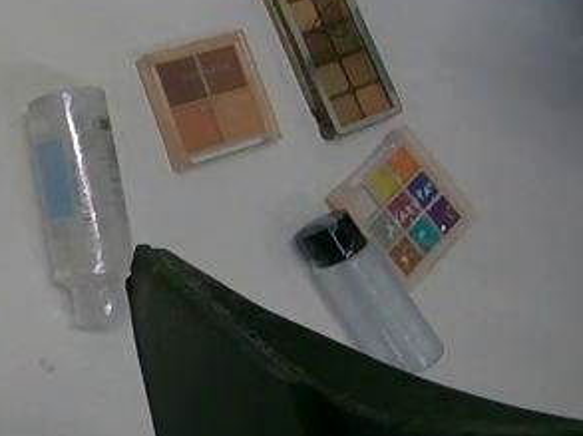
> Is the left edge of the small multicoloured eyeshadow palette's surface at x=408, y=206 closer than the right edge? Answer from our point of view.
Yes
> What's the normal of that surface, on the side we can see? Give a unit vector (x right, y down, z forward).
(0.59, -0.14, -0.80)
